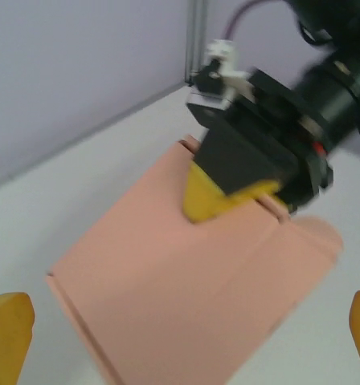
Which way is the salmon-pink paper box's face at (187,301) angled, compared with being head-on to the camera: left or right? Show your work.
Normal (right, down, forward): x=-0.26, y=-0.37, z=-0.89
Result: Left.
